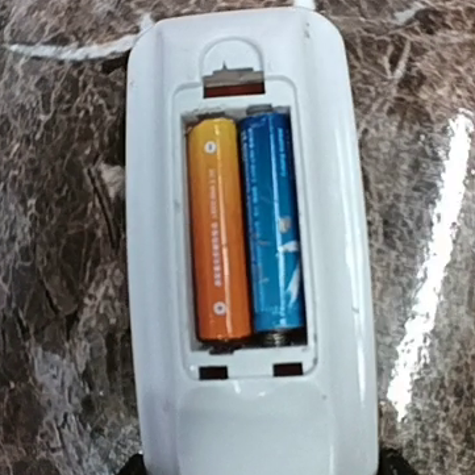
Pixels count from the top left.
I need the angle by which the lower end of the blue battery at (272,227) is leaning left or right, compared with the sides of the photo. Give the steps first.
Ends: lower (280,342); upper (264,112)
Result: 4 degrees right
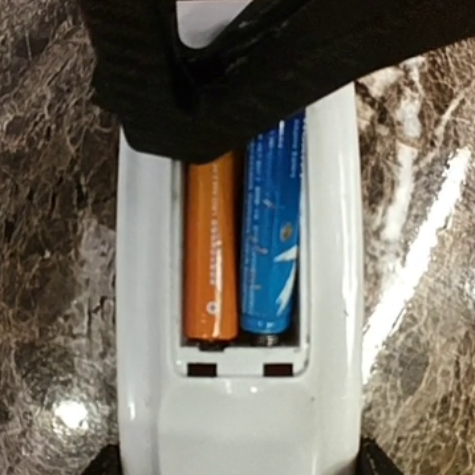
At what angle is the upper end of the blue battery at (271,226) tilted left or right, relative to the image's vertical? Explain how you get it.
Ends: upper (278,110); lower (262,342)
Result: 4 degrees right
